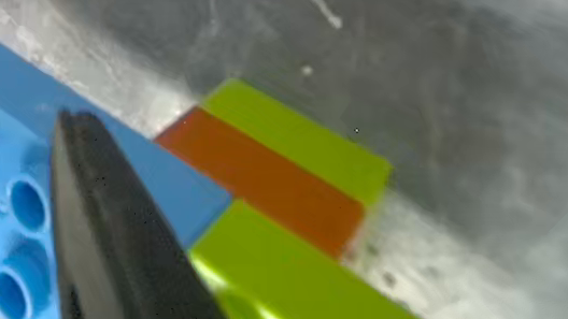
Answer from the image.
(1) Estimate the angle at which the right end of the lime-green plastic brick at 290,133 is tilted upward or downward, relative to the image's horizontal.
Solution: 30° down.
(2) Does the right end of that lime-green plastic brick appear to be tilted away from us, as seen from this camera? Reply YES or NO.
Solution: NO
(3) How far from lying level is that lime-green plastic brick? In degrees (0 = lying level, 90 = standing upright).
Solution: 1°.
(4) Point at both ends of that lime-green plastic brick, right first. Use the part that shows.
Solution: 385,189 and 207,85
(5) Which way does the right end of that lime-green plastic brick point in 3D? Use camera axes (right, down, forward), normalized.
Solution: (0.88, 0.43, -0.18)
